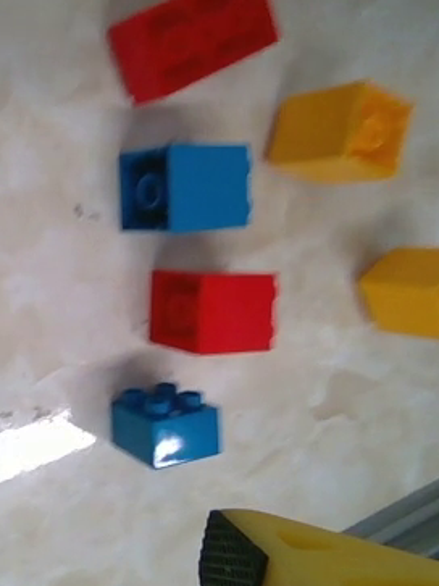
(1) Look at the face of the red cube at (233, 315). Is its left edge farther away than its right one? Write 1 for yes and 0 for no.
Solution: 0
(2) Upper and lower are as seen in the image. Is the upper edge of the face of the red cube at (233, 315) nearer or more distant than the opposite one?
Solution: nearer
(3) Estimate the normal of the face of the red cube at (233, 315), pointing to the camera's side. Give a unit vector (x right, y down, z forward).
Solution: (0.67, 0.09, -0.74)
